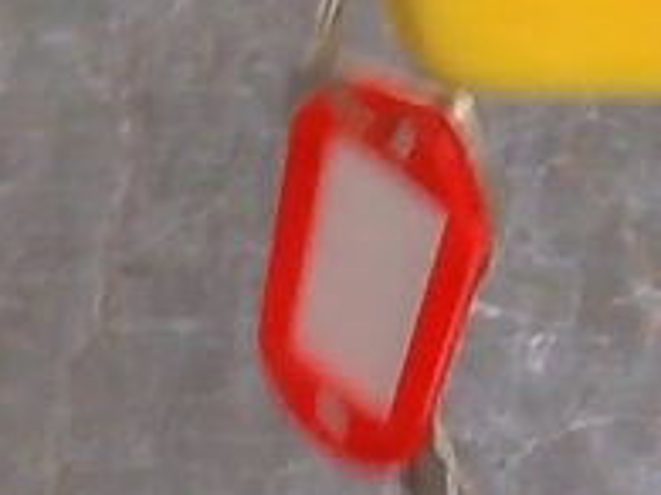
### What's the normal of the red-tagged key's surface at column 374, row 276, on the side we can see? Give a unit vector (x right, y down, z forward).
(-0.56, 0.40, -0.72)

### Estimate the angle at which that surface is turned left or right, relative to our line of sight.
Left by 36 degrees

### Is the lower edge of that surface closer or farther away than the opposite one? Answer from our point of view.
Farther away

